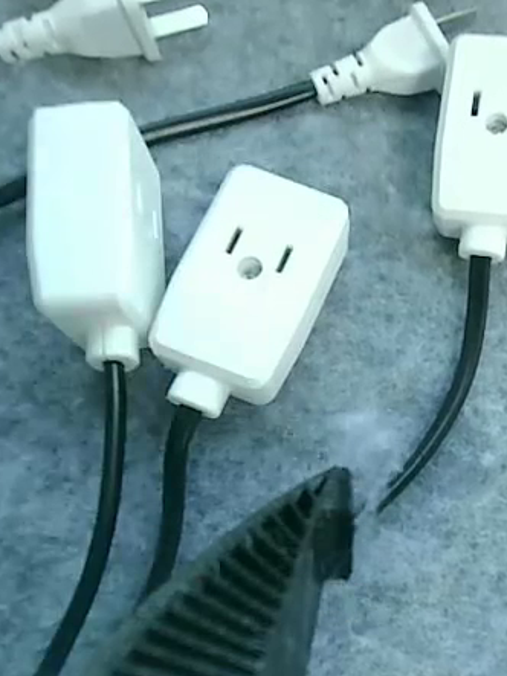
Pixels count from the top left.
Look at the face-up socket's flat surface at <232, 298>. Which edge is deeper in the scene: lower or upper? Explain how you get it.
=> Normal (right, down, forward): x=-0.06, y=-0.36, z=-0.93
Result: The upper edge.
